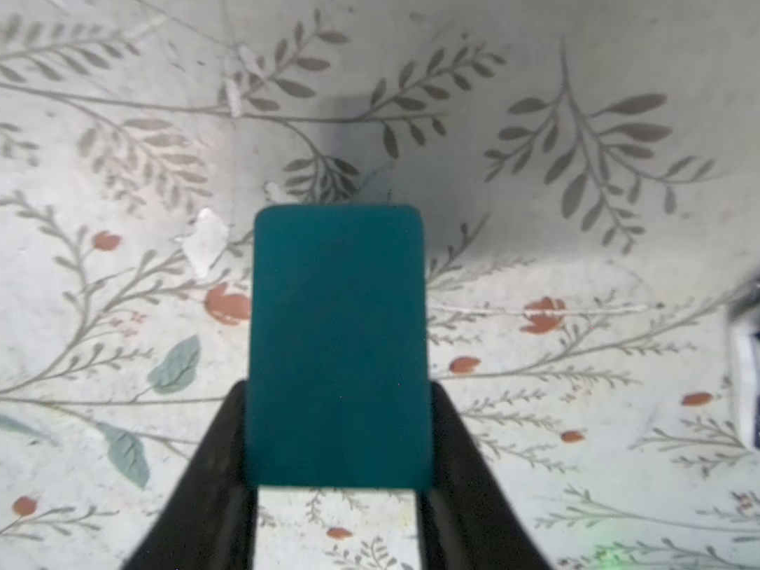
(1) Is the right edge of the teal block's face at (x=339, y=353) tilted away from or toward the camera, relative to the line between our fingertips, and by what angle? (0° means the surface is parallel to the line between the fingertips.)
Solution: Toward by 1 deg
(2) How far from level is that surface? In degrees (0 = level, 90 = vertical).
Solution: 39 deg
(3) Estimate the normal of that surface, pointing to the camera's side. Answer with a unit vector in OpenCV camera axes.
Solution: (0.07, 0.06, -1.00)
